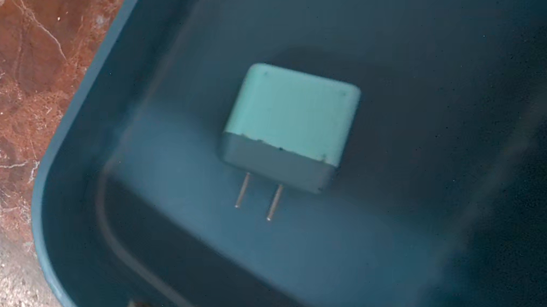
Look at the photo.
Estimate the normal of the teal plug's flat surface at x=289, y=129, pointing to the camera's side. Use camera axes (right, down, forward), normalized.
[0.17, -0.04, -0.98]

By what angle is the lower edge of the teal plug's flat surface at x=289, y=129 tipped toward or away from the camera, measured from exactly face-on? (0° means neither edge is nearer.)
5° toward the camera

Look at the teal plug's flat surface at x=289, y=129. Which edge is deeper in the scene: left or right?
The right edge

